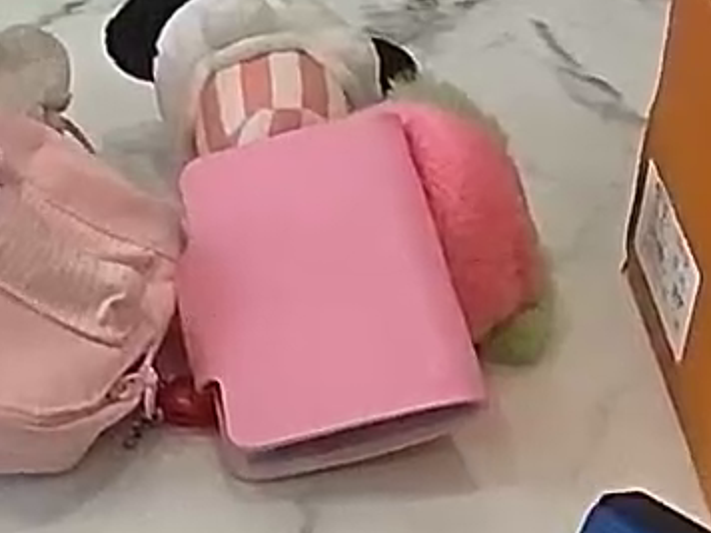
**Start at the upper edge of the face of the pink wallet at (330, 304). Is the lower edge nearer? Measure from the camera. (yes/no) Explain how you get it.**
Normal (right, down, forward): x=-0.15, y=-0.52, z=-0.84
Result: Yes

